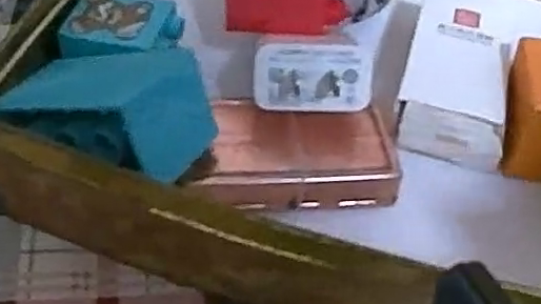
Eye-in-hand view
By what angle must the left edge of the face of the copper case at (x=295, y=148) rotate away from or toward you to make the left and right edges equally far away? turn it away from me by 7°
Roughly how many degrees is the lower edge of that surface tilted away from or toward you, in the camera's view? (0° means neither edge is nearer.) toward by 43°
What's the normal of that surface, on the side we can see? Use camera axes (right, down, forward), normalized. [0.06, -0.68, -0.73]
